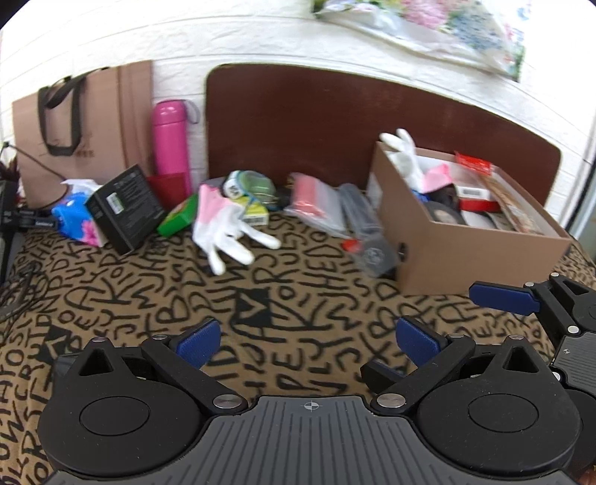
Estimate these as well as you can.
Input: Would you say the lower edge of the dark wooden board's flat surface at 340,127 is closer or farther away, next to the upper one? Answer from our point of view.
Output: farther away
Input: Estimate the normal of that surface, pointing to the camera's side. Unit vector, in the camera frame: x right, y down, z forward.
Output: x=0.01, y=0.57, z=-0.82
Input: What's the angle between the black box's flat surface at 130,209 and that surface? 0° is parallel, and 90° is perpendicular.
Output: 79 degrees
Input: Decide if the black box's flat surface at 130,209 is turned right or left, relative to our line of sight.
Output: right
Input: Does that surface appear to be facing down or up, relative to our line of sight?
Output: up
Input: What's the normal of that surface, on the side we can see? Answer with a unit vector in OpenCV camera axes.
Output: x=0.88, y=-0.25, z=-0.40
